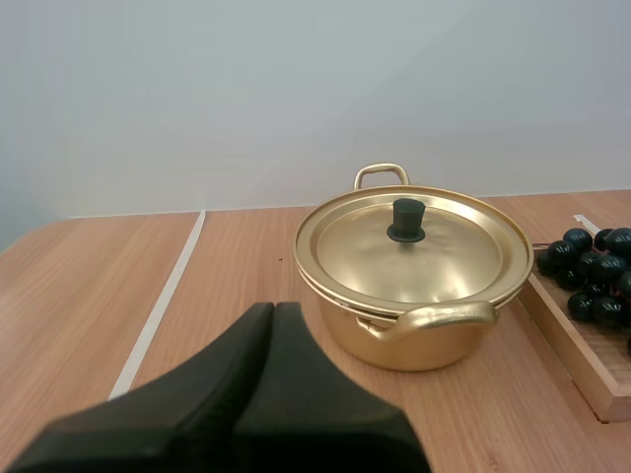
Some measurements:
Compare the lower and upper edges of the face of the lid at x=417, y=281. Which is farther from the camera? The upper edge.
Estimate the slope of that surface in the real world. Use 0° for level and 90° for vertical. 1°.
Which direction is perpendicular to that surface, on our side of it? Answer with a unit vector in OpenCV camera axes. (-0.07, -0.84, -0.53)
